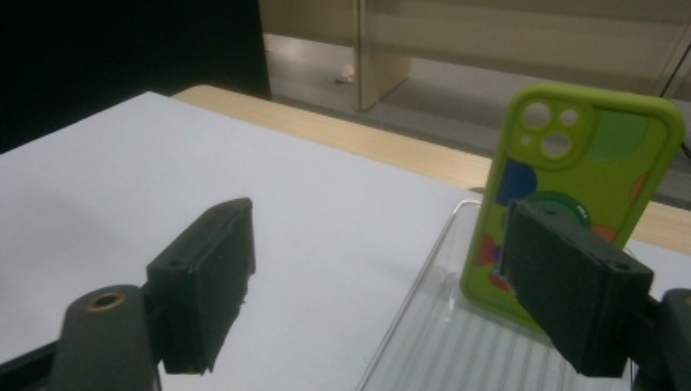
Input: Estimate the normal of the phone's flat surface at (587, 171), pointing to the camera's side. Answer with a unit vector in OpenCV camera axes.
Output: (-0.49, 0.42, -0.77)
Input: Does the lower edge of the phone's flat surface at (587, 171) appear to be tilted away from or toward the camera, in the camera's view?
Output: away
